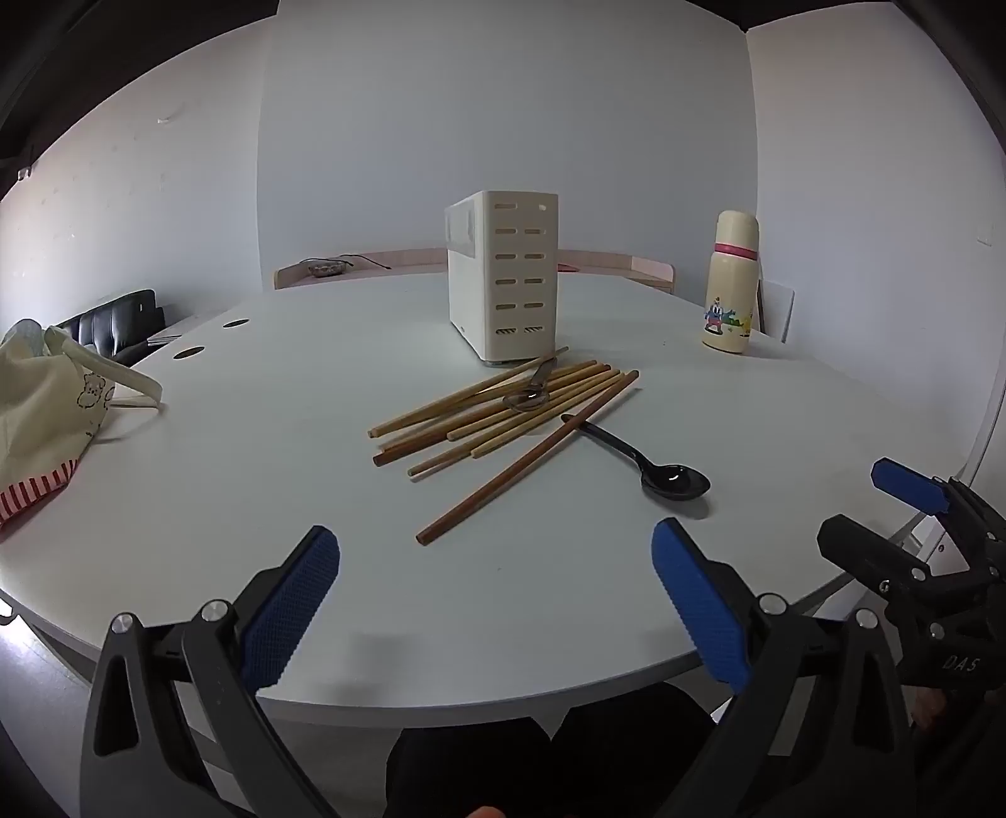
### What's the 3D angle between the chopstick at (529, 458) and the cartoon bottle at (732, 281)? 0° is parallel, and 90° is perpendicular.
83°.

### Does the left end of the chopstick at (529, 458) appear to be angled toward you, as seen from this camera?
Yes.

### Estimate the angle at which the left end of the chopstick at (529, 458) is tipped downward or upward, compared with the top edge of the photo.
Down by 38°.

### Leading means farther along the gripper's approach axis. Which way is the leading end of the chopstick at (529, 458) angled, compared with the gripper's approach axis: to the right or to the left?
Right.

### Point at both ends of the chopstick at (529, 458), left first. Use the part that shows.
(419, 543) and (637, 370)

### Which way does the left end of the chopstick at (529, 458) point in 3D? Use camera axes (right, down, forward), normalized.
[-0.62, 0.37, -0.69]

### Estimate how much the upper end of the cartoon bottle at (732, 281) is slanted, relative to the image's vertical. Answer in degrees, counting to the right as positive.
6

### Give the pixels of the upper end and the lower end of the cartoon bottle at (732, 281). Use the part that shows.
(736, 211) and (723, 350)

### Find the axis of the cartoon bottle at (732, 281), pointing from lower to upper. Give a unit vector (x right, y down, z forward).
[0.04, -0.93, -0.36]

